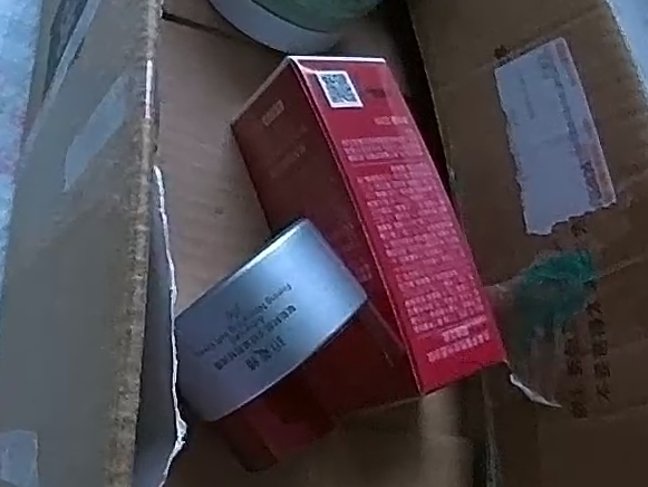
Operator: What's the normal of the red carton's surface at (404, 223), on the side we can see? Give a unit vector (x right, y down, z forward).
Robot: [0.51, -0.38, -0.77]
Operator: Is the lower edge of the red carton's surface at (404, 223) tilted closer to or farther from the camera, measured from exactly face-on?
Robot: closer to the camera
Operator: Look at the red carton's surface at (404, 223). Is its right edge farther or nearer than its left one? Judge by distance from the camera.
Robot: farther
